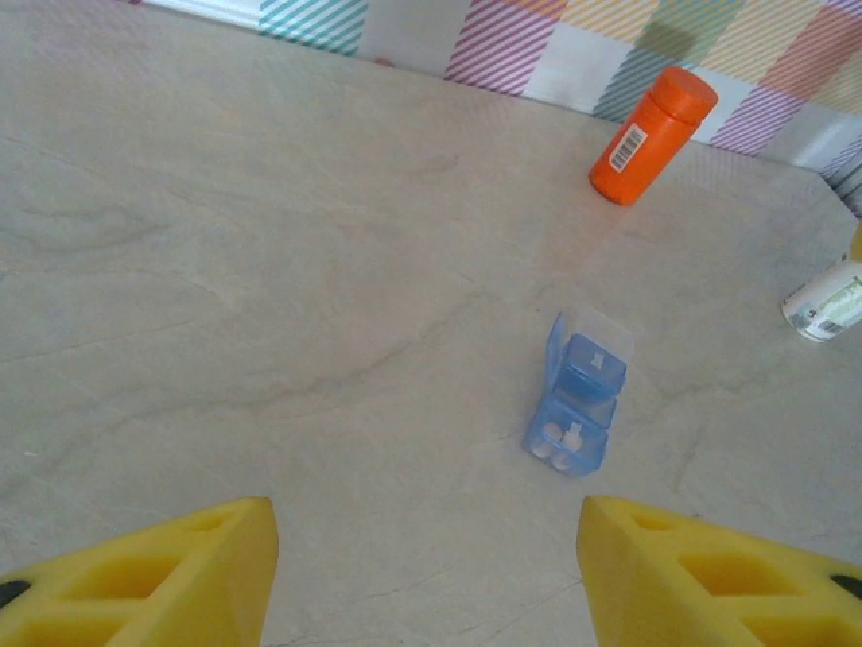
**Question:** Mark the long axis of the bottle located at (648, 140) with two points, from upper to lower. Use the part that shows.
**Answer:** (696, 76) and (606, 197)

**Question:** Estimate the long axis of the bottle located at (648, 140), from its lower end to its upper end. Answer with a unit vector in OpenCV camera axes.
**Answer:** x=0.34, y=-0.59, z=-0.73

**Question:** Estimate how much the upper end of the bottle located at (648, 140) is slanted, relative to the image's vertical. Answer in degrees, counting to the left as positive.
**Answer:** -37

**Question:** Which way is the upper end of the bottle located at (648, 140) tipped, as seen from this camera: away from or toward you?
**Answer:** toward

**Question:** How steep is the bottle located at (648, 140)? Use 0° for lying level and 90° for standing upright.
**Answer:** 88 degrees

